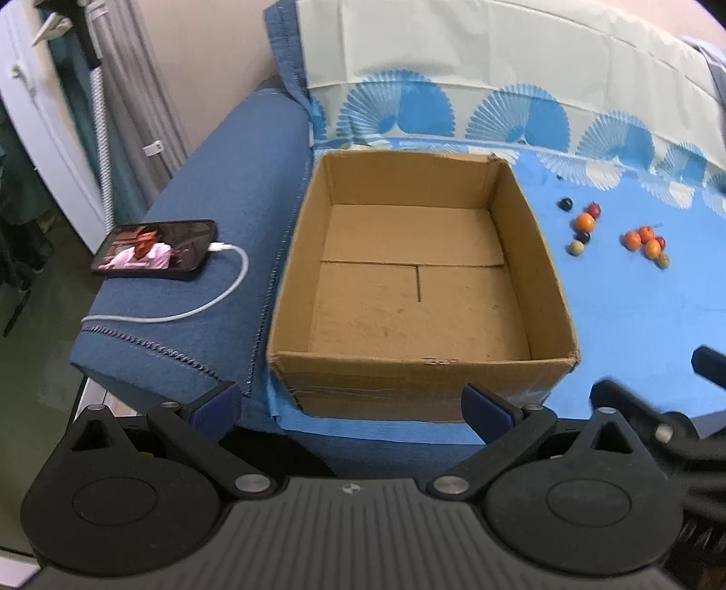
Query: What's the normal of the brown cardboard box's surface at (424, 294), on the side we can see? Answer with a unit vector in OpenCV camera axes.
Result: (-0.05, -0.60, -0.80)
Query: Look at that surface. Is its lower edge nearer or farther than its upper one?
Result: Nearer.
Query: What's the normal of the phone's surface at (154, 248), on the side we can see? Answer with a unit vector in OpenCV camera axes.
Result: (0.02, -0.60, -0.80)
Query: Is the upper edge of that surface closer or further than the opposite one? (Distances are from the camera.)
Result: Further.
